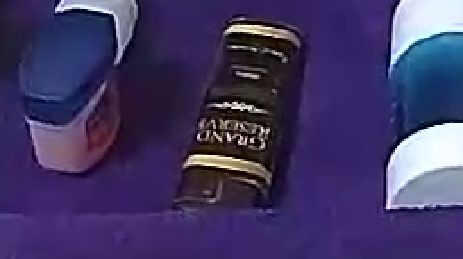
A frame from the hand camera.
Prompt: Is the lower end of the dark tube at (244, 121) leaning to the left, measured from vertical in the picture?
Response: yes

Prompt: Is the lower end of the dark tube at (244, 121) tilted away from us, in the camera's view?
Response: no

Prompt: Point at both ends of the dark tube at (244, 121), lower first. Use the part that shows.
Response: (215, 219) and (274, 22)

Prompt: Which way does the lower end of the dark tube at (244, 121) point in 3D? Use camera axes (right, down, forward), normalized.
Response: x=-0.21, y=0.68, z=-0.70

